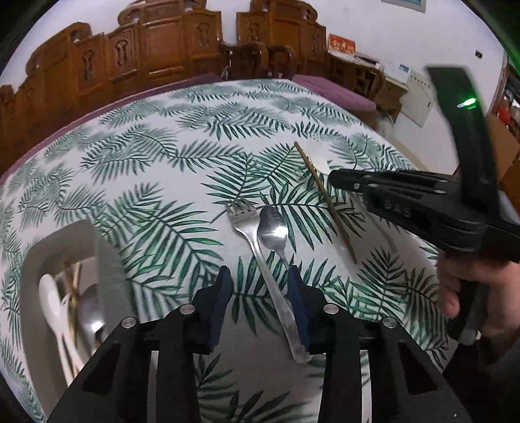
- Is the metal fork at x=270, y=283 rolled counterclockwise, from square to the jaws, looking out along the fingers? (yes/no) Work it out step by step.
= Ends: upper x=237, y=200; lower x=305, y=363
Axis, lower to upper (right, down, forward): [-0.36, -0.79, 0.50]
Fingers: [-0.01, -0.22, 0.98]
Result: Yes.
